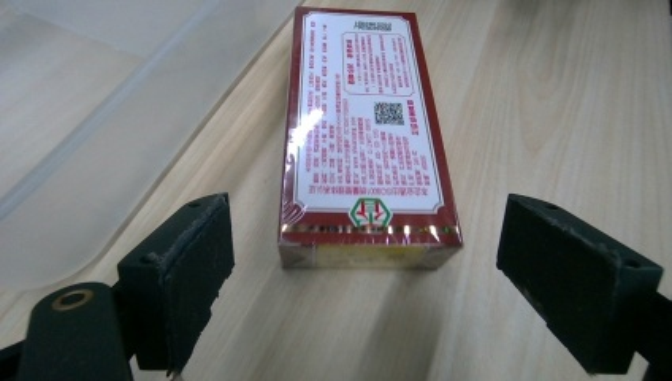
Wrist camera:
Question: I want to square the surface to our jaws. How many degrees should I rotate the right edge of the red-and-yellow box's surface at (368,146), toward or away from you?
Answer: turn it toward me by 4 deg

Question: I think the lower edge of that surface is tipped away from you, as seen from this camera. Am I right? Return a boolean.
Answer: false

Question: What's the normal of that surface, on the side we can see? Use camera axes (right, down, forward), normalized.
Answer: x=0.07, y=-0.47, z=-0.88

